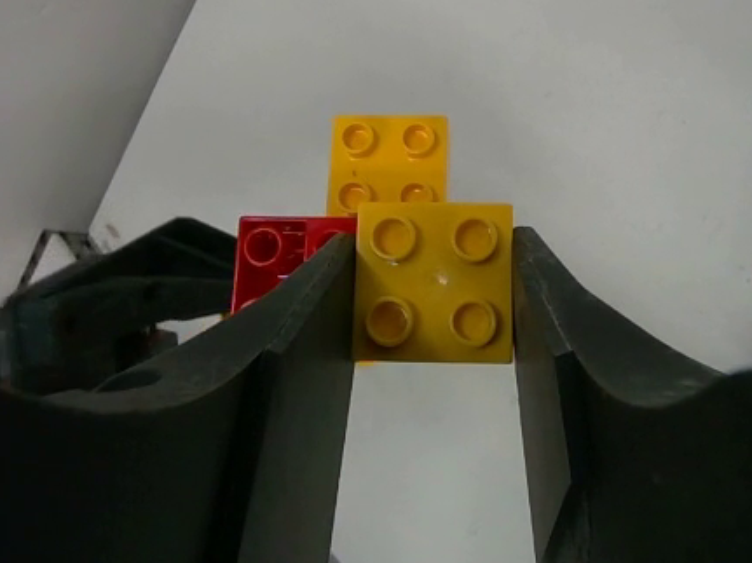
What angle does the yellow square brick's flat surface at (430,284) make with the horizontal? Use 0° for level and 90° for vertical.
33°.
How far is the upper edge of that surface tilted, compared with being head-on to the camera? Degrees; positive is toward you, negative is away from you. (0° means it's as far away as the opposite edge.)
-4
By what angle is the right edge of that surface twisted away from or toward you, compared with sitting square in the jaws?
Toward by 1°.
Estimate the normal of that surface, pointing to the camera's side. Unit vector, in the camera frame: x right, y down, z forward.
x=-0.15, y=-0.08, z=-0.99
